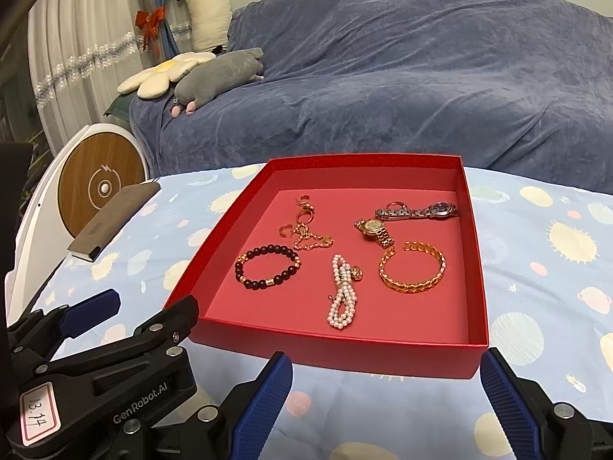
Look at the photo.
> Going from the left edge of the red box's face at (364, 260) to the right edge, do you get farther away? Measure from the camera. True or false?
False.
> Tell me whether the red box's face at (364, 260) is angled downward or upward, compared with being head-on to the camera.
Up.
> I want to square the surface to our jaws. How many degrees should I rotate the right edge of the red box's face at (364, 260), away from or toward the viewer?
Turn it 3 degrees away from the viewer.
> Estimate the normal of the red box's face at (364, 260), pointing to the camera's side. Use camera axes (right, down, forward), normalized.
(-0.23, -0.77, -0.60)
